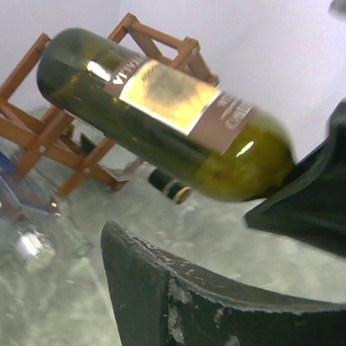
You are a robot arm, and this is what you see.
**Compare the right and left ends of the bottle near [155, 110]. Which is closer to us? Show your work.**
Ends: right [283, 183]; left [44, 49]
Axis, left to right (right, down, forward): [0.81, 0.57, -0.12]
Result: The right end.

